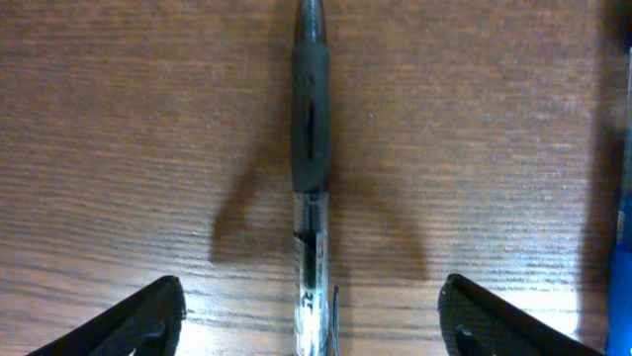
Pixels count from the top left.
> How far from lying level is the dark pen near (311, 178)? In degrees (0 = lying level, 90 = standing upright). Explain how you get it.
Ends: upper (311, 0); lower (311, 355)
Axis, lower to upper (right, down, forward): (0.00, -1.00, -0.09)
Up: (-0.09, 0.16, -0.98)
Result: 4 degrees
